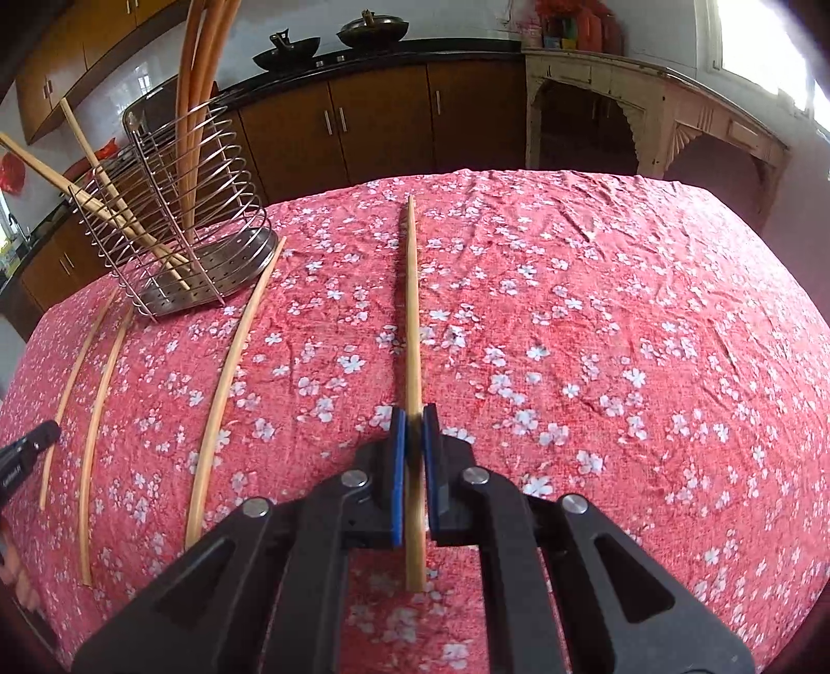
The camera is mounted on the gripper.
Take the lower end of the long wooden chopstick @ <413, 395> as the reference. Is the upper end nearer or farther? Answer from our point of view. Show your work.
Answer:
Ends: upper <410, 195>; lower <416, 591>
Axis, lower to upper (right, down, forward): [-0.02, -0.77, 0.64]
Result: Farther
